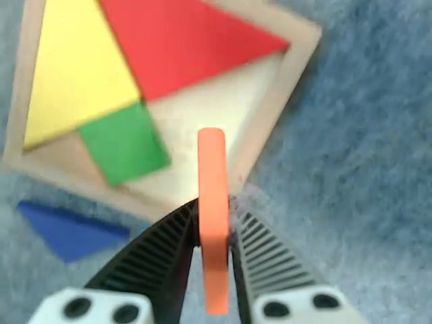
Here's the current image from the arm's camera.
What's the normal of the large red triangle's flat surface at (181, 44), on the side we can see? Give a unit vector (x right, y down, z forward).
x=-0.07, y=0.39, z=-0.92
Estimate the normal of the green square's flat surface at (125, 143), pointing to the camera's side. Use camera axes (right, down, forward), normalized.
x=-0.08, y=0.40, z=-0.91
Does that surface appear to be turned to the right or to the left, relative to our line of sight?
Left.
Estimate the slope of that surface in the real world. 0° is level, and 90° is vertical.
4 deg.
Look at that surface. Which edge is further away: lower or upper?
Lower.
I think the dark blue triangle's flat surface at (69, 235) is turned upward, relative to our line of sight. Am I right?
No.
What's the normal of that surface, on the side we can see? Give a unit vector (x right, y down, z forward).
x=-0.04, y=0.41, z=-0.91
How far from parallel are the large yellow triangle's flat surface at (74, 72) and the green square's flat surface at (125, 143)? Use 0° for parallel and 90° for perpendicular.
1 deg.
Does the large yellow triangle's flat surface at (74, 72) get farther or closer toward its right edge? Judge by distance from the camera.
Closer.
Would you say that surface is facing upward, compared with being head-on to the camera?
No.
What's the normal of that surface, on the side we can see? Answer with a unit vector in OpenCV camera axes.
x=-0.08, y=0.39, z=-0.92
